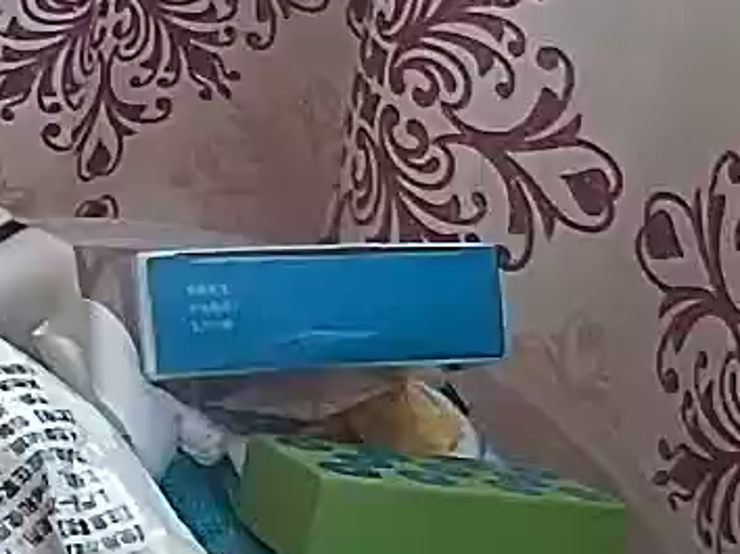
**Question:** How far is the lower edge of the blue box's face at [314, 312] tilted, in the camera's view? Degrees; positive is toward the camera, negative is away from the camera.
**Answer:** 5

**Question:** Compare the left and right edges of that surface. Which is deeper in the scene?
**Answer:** right

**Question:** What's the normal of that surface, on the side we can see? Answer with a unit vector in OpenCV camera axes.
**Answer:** (0.31, -0.12, -0.94)

